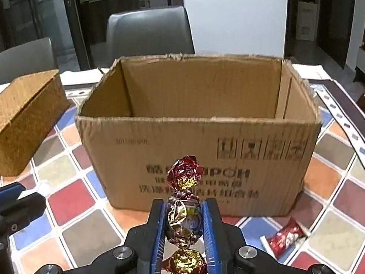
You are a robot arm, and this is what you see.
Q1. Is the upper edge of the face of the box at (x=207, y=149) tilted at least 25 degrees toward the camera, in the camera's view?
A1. Yes.

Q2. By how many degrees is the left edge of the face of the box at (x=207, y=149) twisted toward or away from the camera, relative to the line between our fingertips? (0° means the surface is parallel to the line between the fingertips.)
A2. Away by 7 degrees.

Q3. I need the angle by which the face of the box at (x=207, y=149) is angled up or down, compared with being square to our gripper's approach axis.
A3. Down by 27 degrees.

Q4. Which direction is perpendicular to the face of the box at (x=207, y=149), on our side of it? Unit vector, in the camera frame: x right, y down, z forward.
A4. x=-0.13, y=0.65, z=-0.75

